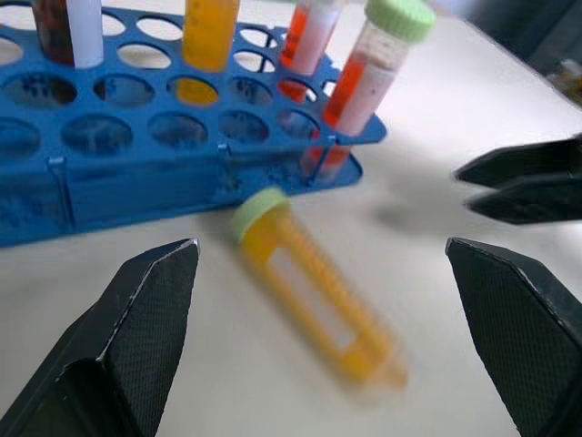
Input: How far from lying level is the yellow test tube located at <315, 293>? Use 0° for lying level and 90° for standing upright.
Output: 5 degrees
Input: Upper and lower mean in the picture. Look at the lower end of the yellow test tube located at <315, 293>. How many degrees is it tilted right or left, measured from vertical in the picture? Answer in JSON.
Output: {"direction": "right", "degrees": 39}
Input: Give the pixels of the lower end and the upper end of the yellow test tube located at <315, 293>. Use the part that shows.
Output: <396, 393> and <242, 204>
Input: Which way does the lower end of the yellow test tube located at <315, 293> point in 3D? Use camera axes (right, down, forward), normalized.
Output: x=0.62, y=0.73, z=-0.27
